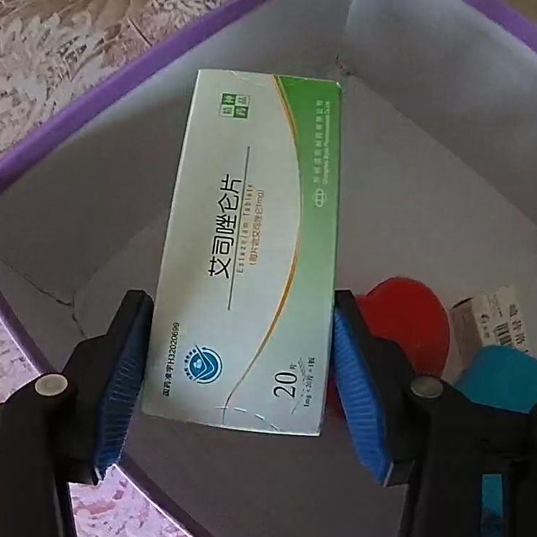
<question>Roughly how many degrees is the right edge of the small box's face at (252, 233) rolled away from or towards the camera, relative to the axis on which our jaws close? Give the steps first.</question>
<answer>Normal (right, down, forward): [0.07, -0.21, -0.98]
Line between the fingertips: [1.00, 0.00, 0.09]
Result: towards by 1 degree</answer>
